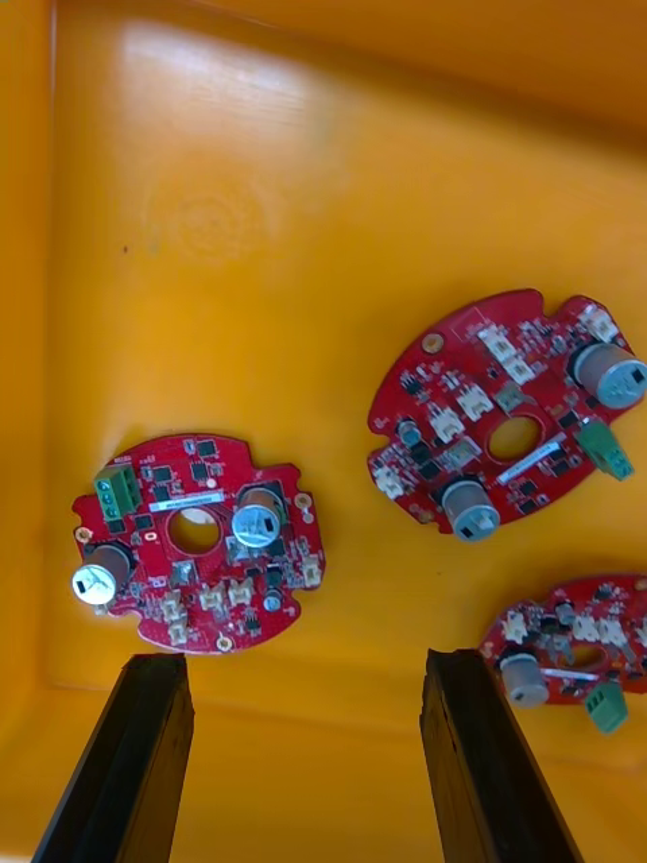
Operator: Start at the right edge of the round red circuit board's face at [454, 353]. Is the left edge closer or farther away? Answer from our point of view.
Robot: closer
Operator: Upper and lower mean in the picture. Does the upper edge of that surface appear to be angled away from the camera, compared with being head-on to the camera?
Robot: no
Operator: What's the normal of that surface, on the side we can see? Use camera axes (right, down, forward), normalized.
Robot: [0.13, 0.54, -0.83]
